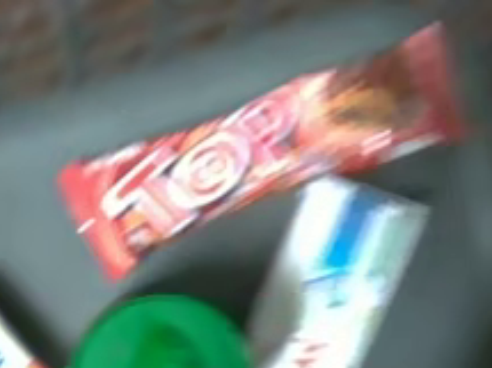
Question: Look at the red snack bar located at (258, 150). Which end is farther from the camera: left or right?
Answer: Right

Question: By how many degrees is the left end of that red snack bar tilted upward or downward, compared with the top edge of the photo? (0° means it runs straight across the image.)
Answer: 21 degrees down

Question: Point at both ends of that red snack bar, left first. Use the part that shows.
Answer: (74, 220) and (455, 75)

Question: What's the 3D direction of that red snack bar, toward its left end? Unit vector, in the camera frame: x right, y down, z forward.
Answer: x=-0.89, y=0.33, z=-0.32

